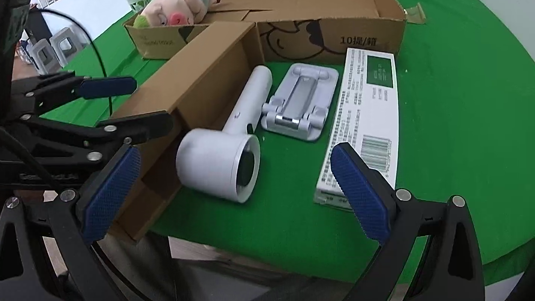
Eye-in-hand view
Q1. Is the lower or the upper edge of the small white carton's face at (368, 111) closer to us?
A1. The lower edge

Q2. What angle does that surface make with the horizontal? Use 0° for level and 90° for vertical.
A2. 1 degree

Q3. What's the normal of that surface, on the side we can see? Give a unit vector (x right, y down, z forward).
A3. x=-0.12, y=-0.52, z=-0.85

